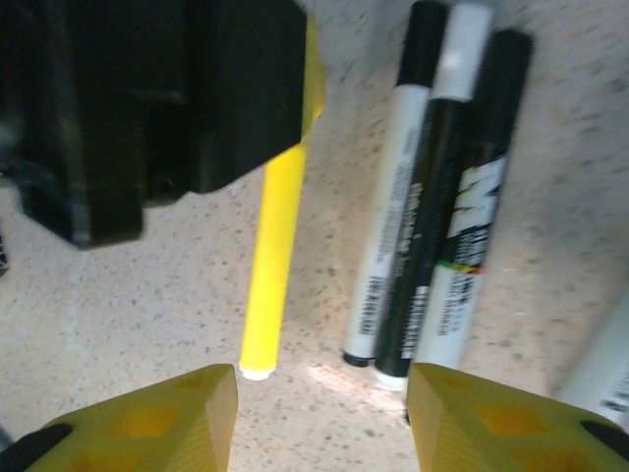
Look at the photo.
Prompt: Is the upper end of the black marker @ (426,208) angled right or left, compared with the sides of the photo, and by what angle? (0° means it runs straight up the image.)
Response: Right by 13 degrees

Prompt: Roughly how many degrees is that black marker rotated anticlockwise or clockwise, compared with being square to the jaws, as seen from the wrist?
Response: Clockwise by 12 degrees

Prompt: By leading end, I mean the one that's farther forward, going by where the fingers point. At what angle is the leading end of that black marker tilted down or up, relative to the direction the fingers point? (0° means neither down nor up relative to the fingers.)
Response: Up by 73 degrees

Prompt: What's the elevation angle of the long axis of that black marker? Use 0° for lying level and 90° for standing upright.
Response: 0 degrees

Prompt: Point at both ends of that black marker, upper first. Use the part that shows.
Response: (472,3) and (383,387)

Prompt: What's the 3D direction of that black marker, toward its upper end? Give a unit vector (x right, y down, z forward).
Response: (0.18, -0.97, -0.15)

